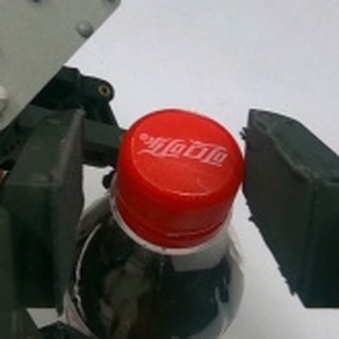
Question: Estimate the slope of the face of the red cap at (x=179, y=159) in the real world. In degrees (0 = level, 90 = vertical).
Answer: 5°.

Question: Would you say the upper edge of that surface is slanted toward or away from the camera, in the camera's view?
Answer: Away from the camera.

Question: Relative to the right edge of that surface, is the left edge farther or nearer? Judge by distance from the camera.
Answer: Nearer.

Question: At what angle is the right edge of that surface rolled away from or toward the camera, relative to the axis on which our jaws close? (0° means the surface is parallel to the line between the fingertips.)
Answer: Away from the camera by 5°.

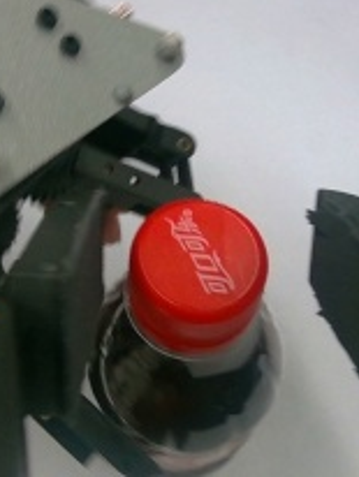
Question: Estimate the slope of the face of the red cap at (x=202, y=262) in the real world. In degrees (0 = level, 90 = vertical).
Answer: 4°.

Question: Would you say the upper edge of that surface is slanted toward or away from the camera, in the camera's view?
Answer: Away from the camera.

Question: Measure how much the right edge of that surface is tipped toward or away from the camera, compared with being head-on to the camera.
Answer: Away from the camera by 7°.

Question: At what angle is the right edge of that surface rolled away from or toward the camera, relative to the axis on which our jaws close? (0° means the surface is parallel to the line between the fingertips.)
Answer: Away from the camera by 2°.

